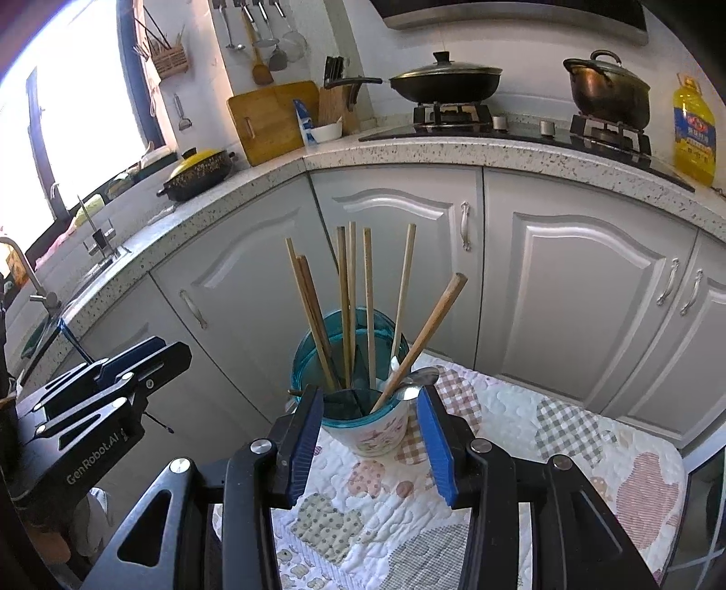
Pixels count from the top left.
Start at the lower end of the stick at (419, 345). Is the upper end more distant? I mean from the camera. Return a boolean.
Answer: False
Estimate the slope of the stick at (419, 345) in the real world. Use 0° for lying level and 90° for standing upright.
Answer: 59°.
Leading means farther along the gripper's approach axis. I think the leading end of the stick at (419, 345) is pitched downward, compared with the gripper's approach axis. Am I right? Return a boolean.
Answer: True
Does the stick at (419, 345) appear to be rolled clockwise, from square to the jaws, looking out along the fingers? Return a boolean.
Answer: True
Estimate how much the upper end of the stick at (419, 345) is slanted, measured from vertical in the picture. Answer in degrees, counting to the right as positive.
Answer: 33
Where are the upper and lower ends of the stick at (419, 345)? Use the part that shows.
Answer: (463, 274) and (372, 413)
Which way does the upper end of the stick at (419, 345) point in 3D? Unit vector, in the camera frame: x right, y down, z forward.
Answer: (0.31, -0.77, -0.56)
